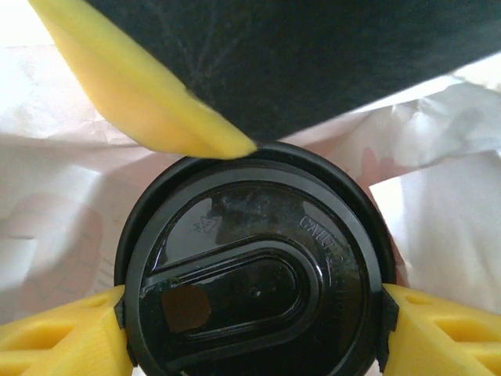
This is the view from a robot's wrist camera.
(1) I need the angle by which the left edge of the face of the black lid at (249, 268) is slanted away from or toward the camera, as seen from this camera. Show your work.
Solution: Normal (right, down, forward): x=0.00, y=-0.04, z=-1.00
Result: 0 degrees
